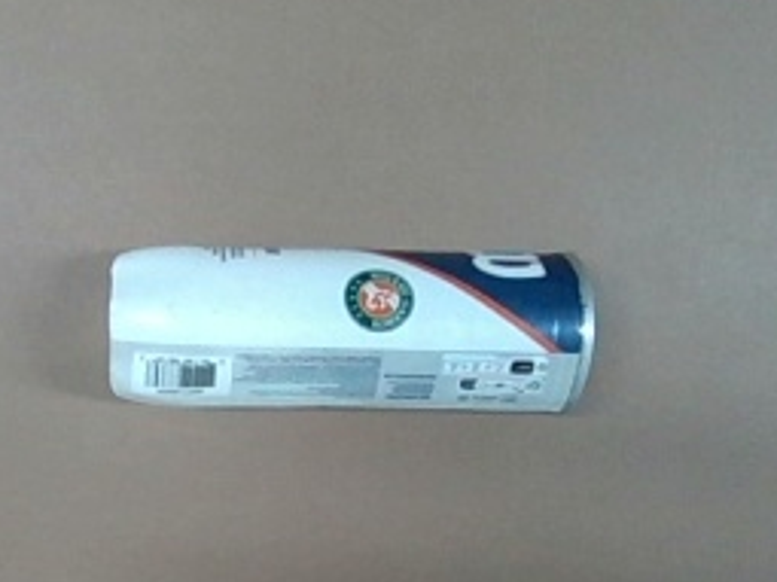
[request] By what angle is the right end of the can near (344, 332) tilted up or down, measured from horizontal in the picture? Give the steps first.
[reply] Ends: right (593, 335); left (110, 329)
Result: 1° down
